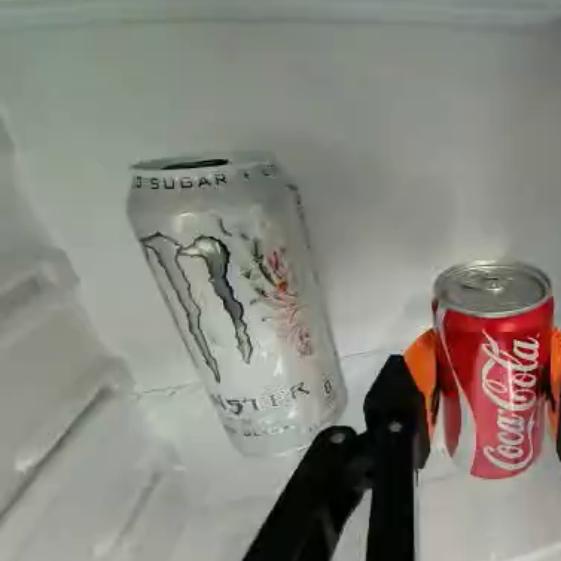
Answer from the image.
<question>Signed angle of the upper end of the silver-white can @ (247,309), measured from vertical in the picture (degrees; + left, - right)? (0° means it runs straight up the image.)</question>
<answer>19</answer>
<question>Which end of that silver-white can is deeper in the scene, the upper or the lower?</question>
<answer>lower</answer>
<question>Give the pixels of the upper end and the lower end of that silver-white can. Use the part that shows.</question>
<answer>(195,156) and (297,448)</answer>
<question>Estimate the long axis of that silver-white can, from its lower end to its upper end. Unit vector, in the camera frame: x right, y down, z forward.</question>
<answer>(-0.23, -0.91, -0.35)</answer>
